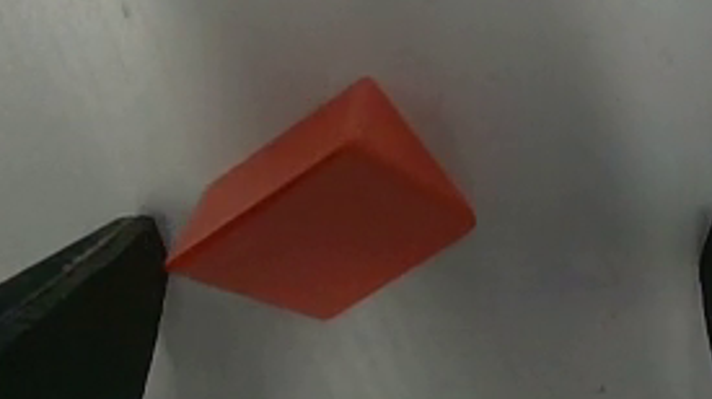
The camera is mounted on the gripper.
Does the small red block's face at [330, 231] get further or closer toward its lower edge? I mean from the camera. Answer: Further.
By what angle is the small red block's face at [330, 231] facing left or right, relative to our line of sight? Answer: 6 degrees right.
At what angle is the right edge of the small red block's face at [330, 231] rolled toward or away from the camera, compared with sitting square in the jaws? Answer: 9 degrees away from the camera.
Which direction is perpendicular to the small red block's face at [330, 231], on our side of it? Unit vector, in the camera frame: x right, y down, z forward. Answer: (0.09, 0.70, -0.71)
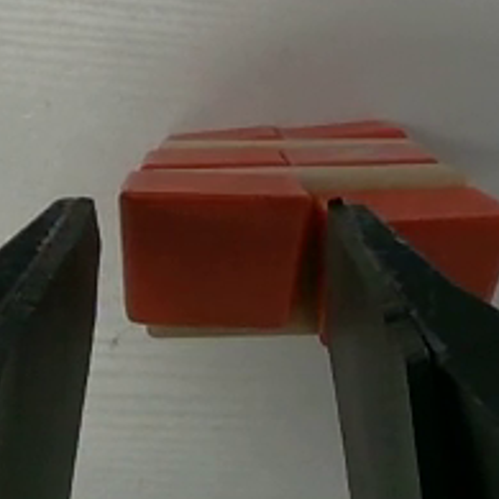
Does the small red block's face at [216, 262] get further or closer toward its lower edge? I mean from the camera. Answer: Further.
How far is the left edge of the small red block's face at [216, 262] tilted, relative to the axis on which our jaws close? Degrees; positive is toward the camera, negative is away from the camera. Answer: 0
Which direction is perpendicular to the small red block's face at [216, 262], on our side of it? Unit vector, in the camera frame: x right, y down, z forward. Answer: (0.03, 0.63, -0.78)
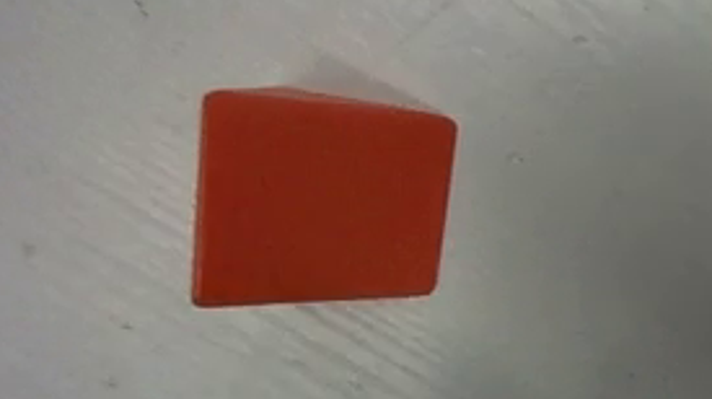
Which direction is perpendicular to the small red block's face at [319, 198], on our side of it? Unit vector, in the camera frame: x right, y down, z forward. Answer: (0.36, 0.22, -0.90)
